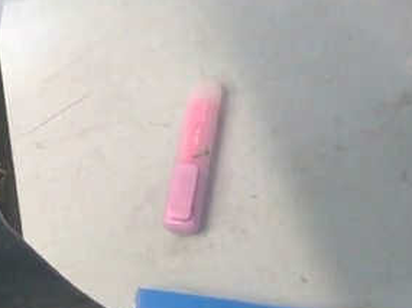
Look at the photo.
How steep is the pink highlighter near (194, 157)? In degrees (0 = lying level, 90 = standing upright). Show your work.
Ends: upper (208, 81); lower (180, 233)
Axis, lower to upper (right, down, forward): [0.14, -0.83, 0.54]
Up: [-0.11, -0.51, -0.85]
Result: 3 degrees
